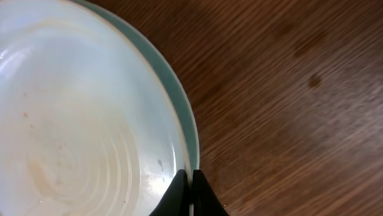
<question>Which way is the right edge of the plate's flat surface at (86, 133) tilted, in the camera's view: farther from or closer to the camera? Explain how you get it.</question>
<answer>Normal (right, down, forward): (-0.12, 0.18, -0.98)
Result: closer</answer>
